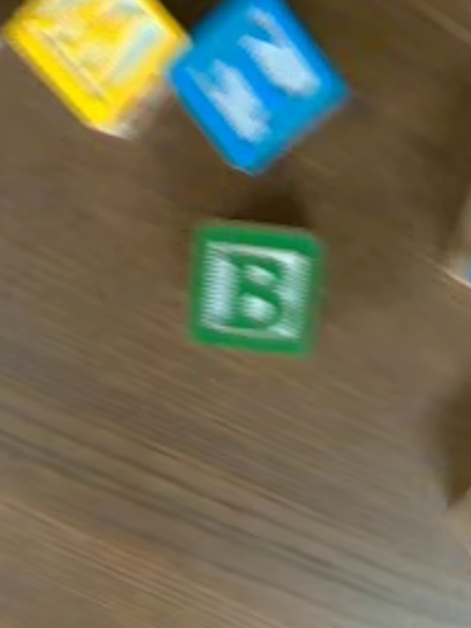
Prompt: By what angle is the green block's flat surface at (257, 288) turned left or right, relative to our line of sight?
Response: 2 degrees left.

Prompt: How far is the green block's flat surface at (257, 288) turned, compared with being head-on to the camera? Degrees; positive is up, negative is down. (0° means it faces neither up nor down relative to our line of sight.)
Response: -7

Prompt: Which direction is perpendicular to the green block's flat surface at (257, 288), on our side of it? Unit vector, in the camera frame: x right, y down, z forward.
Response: x=-0.05, y=0.16, z=-0.99

